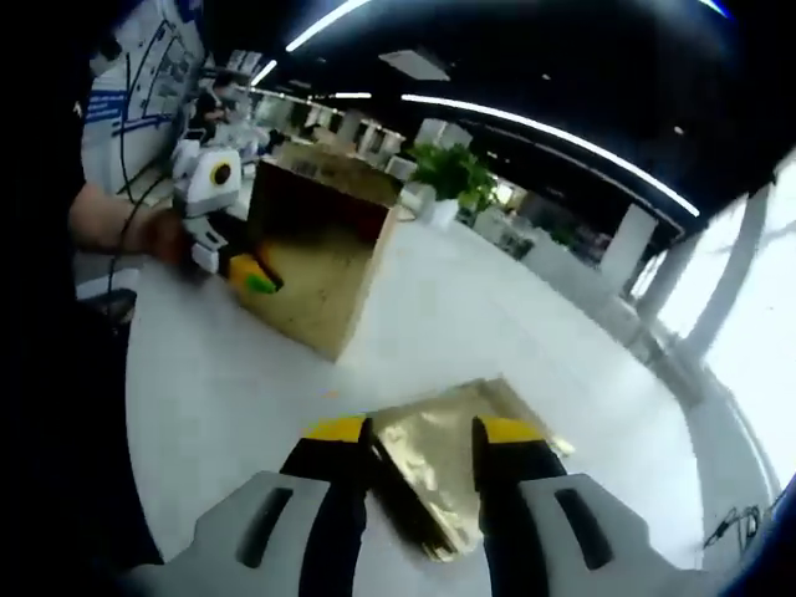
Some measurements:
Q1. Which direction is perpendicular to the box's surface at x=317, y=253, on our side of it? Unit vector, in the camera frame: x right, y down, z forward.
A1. [-0.25, 0.43, -0.87]

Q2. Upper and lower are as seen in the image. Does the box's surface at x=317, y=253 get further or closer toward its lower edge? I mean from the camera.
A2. further

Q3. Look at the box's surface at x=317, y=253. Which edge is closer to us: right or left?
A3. the right edge

